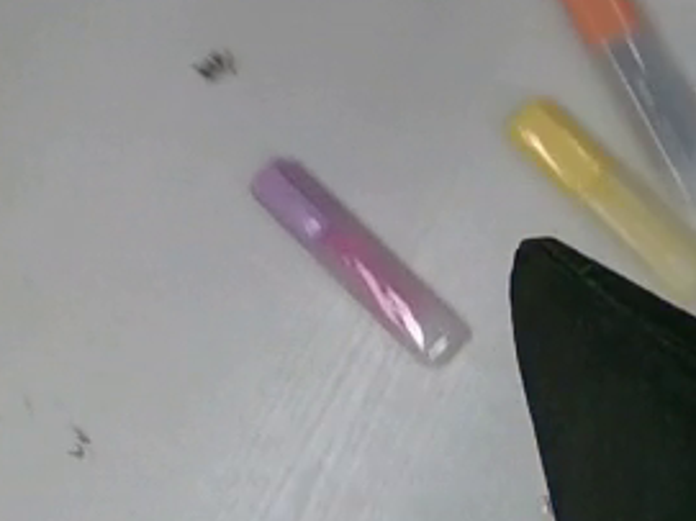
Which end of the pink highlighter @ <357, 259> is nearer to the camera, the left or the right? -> Right
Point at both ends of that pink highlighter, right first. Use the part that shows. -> <455, 354> and <263, 168>
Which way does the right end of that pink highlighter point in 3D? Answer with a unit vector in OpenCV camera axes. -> x=0.70, y=0.68, z=-0.23
